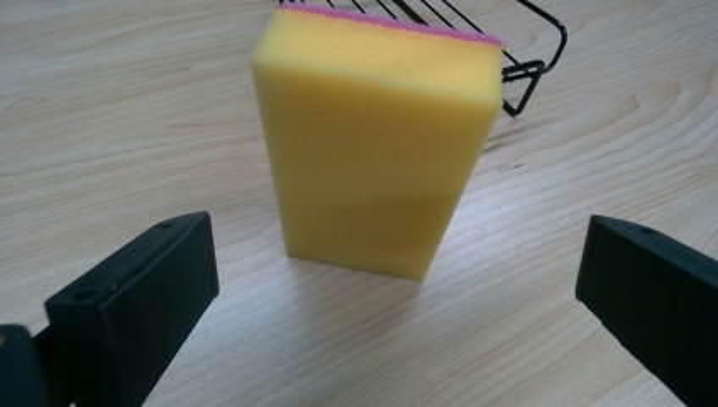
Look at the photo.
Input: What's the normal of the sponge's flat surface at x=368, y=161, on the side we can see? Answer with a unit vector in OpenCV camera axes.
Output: x=-0.17, y=0.77, z=-0.61
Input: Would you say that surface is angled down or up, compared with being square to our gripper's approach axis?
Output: down
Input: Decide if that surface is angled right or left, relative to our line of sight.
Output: left
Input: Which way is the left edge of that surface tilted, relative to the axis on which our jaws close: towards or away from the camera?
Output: away
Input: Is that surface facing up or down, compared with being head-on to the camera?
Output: down
